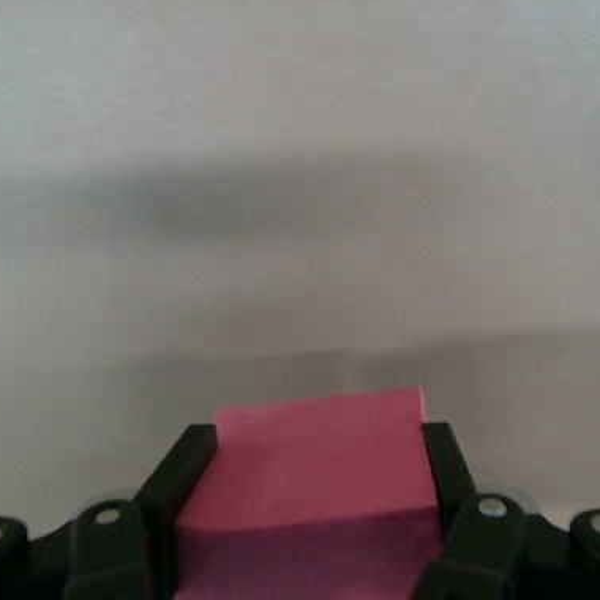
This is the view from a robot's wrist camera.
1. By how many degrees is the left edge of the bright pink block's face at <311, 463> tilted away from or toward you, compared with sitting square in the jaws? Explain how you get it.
Normal (right, down, forward): [-0.13, -0.94, -0.31]
Line between the fingertips: [1.00, -0.01, -0.09]
Result: away by 5 degrees
